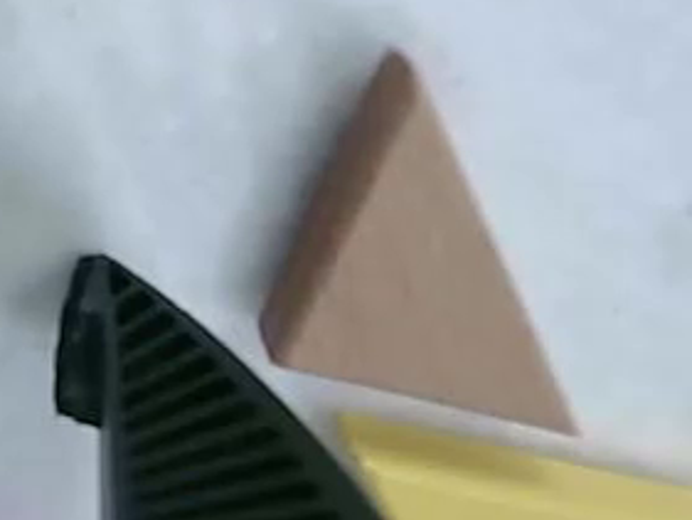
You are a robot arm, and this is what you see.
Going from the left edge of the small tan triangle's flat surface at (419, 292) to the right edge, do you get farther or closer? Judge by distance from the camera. Farther.
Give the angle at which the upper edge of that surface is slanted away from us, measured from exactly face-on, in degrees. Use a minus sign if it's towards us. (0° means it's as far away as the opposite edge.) -33
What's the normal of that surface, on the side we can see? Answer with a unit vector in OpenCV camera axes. (0.22, 0.50, -0.84)
